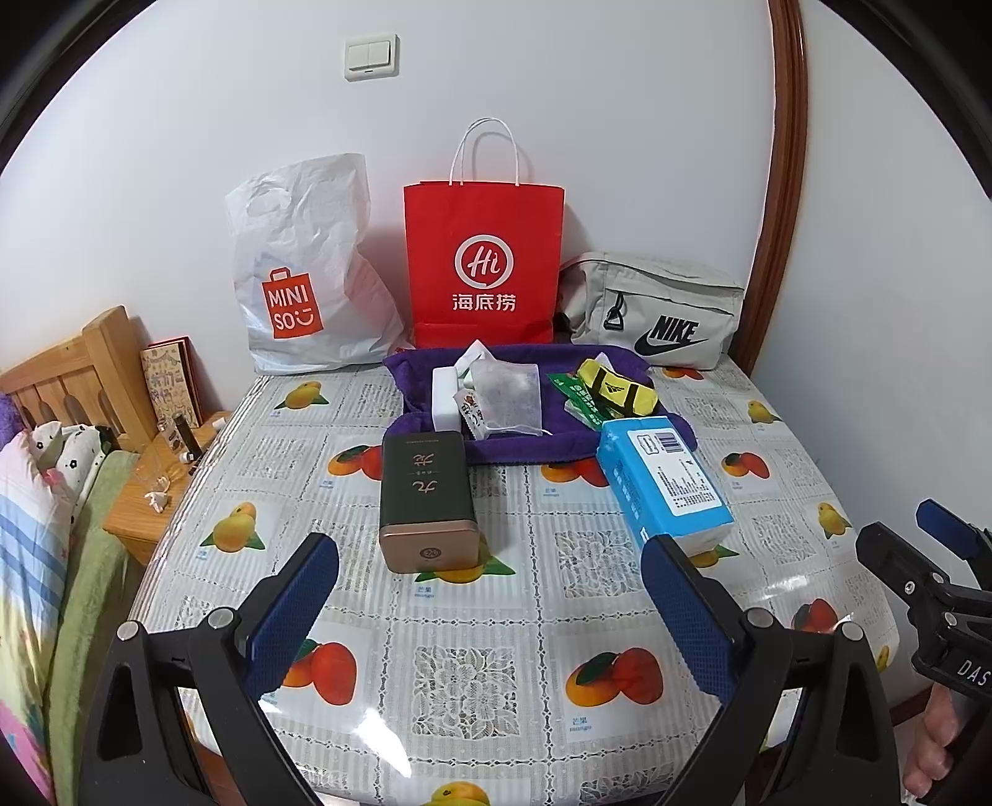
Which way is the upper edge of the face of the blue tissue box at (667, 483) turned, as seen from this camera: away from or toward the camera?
away
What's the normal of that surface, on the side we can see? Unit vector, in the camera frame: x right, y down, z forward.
(0.05, -0.78, -0.62)
